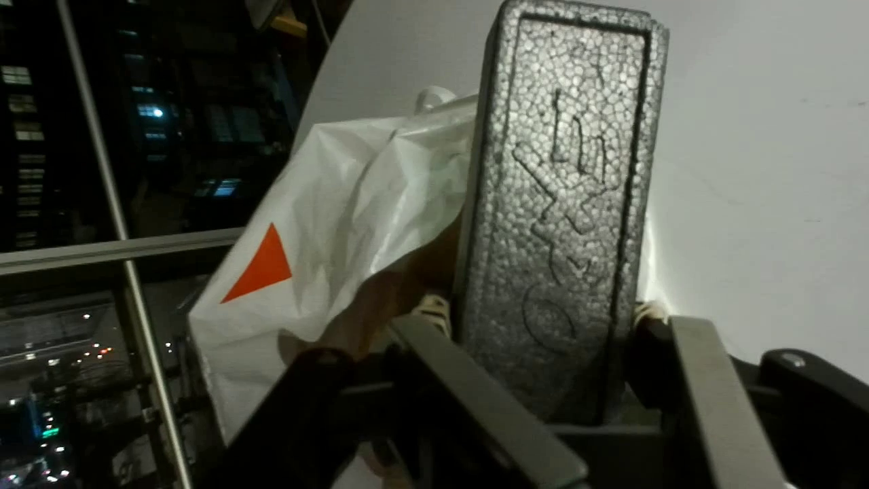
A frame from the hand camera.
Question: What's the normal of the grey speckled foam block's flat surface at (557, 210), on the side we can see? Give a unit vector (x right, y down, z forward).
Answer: (0.05, 0.06, -1.00)

